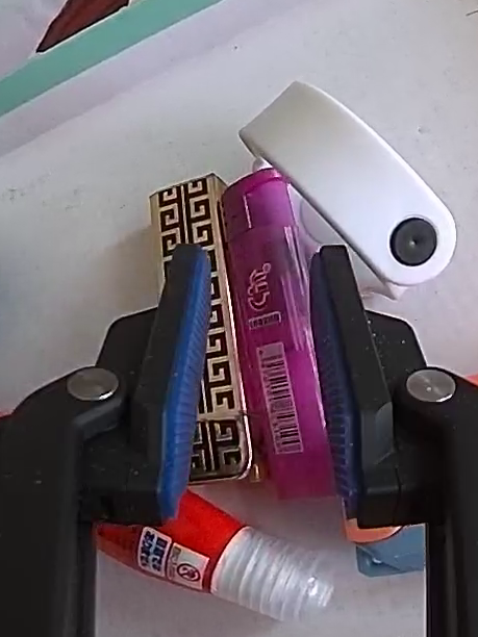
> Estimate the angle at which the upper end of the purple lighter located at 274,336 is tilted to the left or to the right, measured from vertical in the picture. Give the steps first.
Ends: upper 249,170; lower 300,499
Result: 9 degrees to the left.
